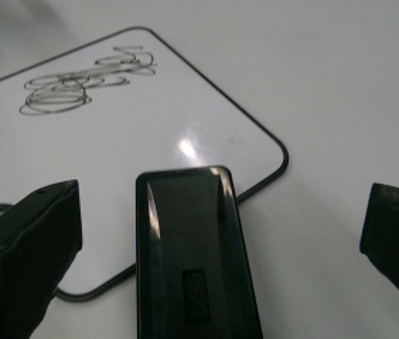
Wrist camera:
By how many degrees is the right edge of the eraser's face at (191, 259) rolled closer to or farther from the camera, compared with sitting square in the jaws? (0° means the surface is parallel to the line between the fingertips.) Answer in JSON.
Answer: {"direction": "closer", "degrees": 3}
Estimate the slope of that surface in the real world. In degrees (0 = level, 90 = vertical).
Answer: 2°
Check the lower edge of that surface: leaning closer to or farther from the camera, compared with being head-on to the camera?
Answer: closer
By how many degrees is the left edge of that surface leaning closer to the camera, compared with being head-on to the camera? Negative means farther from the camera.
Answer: -2
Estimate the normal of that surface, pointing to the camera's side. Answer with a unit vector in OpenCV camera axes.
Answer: x=-0.02, y=-0.54, z=-0.84
